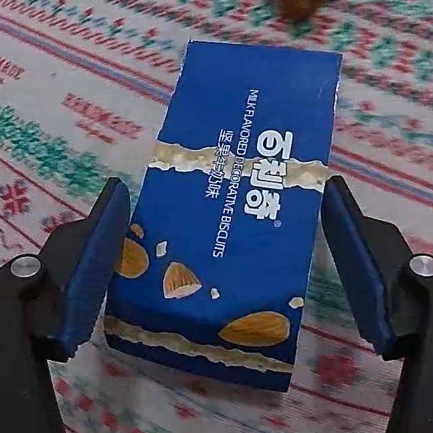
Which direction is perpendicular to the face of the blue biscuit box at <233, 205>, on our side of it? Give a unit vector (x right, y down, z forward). (-0.16, -0.27, -0.95)
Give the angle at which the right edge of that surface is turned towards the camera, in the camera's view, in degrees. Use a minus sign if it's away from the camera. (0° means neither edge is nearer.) 7
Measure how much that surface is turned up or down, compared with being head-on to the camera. Up by 17°
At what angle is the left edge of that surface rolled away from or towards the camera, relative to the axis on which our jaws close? Away by 8°
